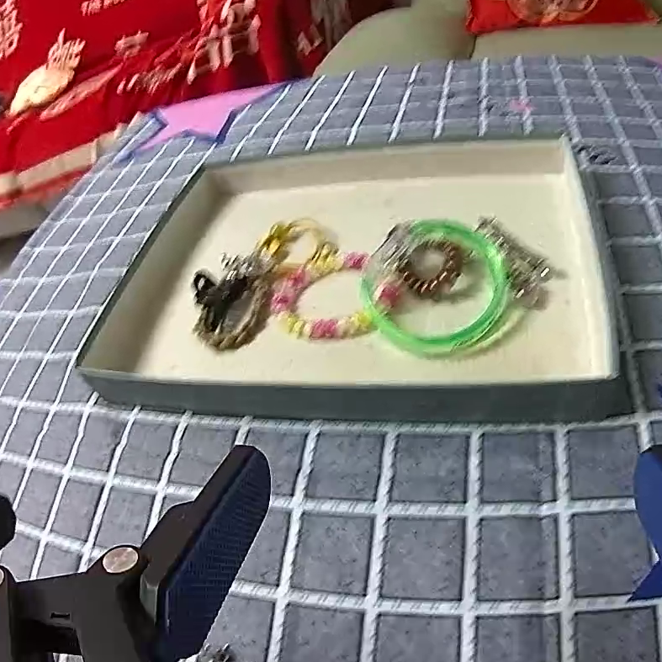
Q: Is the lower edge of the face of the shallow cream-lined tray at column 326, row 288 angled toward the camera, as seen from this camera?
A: Yes
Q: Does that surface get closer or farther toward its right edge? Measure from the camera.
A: Closer
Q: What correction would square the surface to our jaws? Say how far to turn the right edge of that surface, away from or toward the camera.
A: Turn it 5 deg away from the camera
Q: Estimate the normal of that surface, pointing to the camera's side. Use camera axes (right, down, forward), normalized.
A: (-0.26, -0.64, -0.72)
